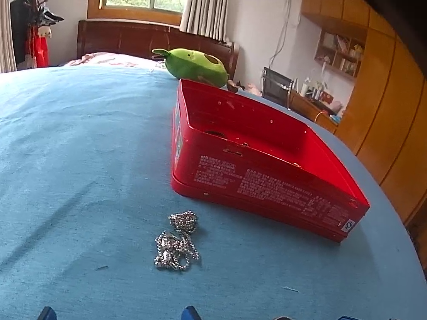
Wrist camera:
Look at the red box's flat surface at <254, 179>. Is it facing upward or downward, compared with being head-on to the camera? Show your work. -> Normal (right, down, forward): (0.10, 0.49, -0.87)
Result: downward
